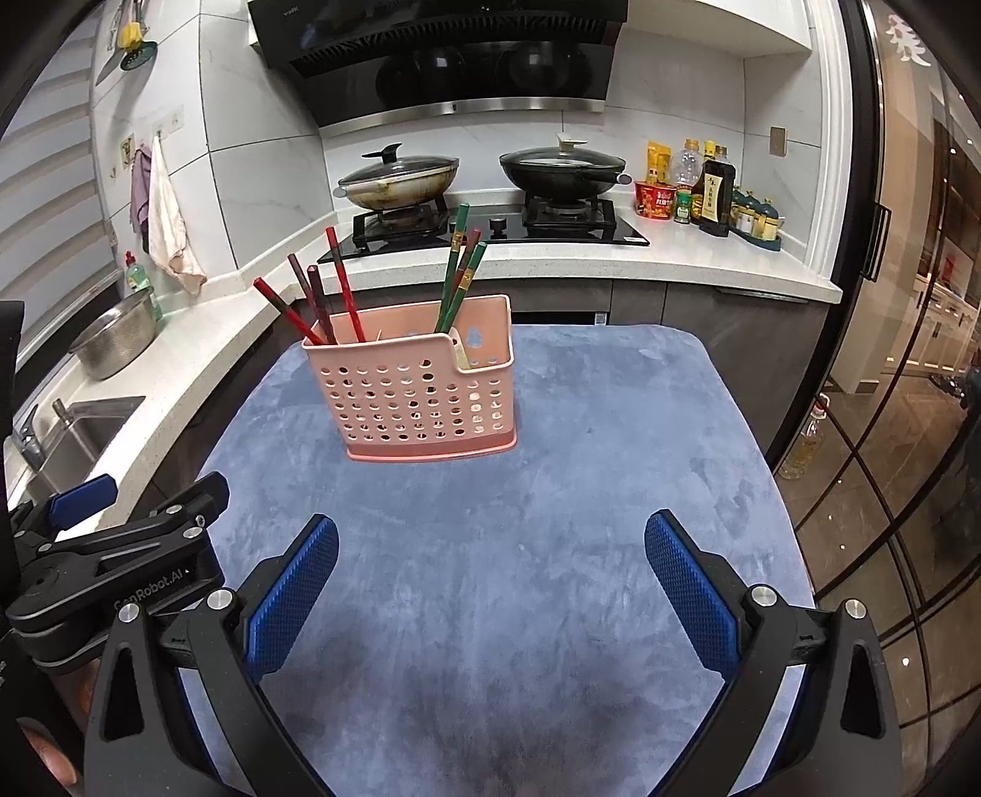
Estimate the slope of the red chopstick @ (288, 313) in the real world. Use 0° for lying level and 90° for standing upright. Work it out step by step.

Ends: right (322, 346); left (255, 279)
Axis, left to right (right, down, forward): [0.32, 0.49, 0.81]
Up: [-0.07, -0.76, -0.65]
Result: 67 deg

